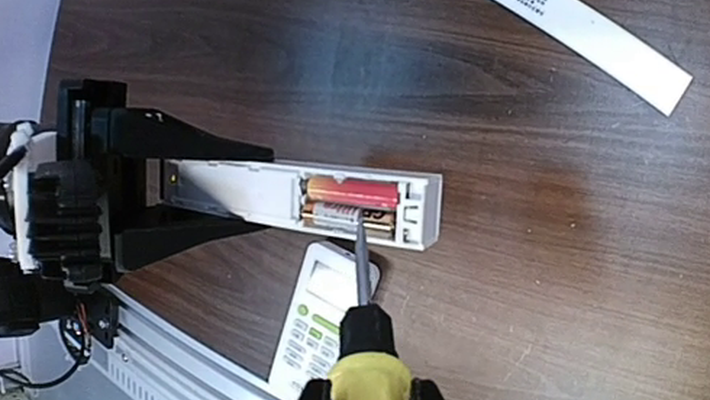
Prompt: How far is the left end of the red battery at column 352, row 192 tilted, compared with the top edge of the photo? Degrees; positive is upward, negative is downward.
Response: 7

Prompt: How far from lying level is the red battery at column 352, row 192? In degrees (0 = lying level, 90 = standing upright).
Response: 4°

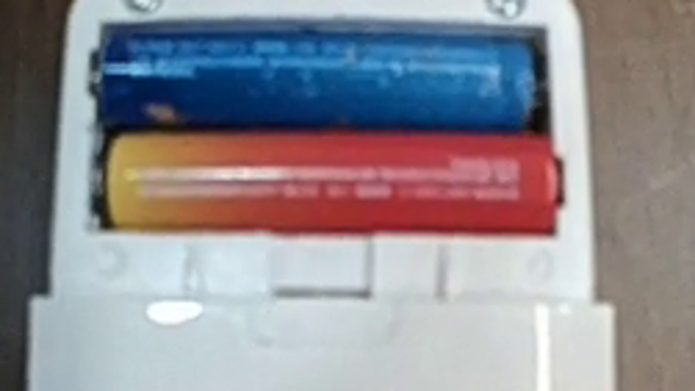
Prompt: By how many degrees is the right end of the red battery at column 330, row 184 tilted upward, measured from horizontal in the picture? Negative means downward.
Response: 0

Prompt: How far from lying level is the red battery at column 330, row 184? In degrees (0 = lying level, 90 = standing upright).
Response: 0°

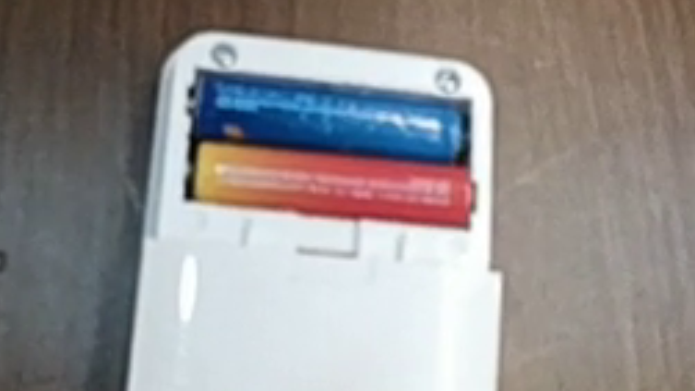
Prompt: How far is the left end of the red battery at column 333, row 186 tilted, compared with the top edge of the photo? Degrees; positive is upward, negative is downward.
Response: 7

